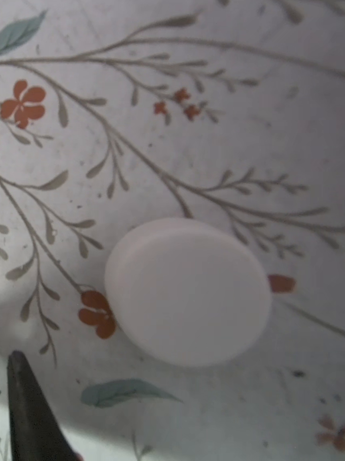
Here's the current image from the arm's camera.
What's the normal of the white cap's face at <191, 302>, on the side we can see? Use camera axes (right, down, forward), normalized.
[0.33, 0.12, -0.94]
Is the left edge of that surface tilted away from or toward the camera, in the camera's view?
Toward the camera
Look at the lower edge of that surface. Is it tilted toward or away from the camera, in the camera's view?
Away from the camera
